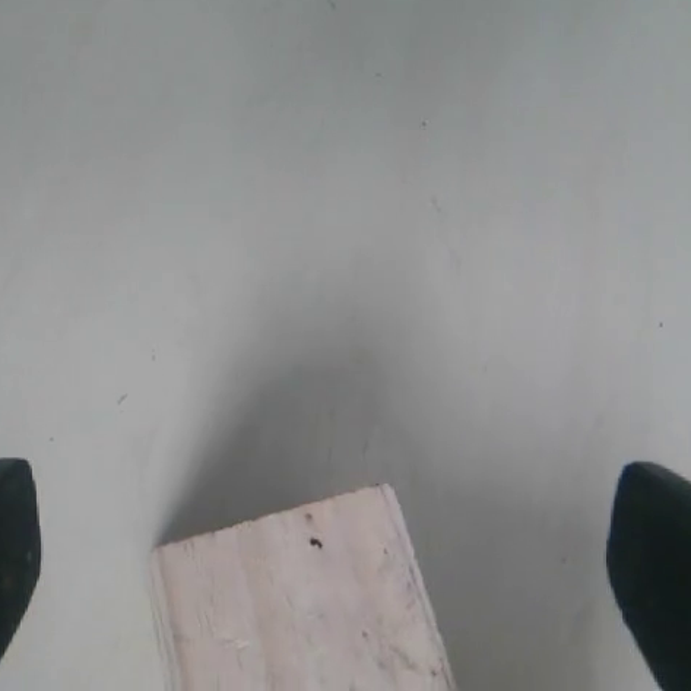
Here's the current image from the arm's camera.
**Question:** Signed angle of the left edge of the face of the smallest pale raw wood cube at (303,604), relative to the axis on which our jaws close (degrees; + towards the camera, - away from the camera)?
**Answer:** 12

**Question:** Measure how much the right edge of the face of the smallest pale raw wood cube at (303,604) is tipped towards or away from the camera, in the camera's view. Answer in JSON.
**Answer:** {"direction": "away", "degrees": 12}

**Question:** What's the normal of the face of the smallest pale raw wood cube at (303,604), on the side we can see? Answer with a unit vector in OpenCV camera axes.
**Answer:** x=0.26, y=-0.39, z=-0.88

